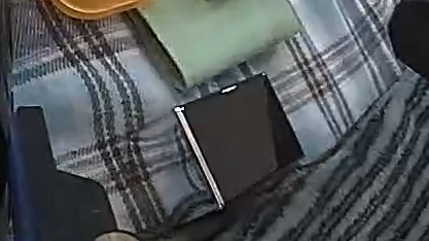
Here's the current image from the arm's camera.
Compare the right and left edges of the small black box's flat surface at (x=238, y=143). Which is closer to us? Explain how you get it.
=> Normal (right, down, forward): [0.62, -0.32, -0.72]
Result: left
